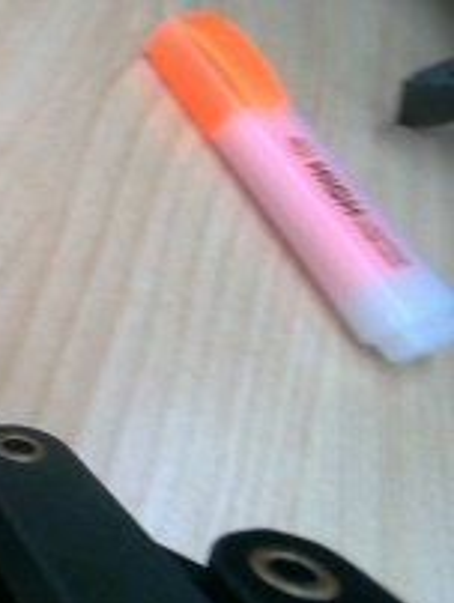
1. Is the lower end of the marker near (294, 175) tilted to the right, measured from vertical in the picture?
Yes.
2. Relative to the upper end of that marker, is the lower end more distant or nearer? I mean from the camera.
Nearer.
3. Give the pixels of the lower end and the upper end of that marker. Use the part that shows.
(431, 350) and (170, 16)
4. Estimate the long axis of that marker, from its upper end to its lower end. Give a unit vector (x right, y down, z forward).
x=0.50, y=0.85, z=-0.16
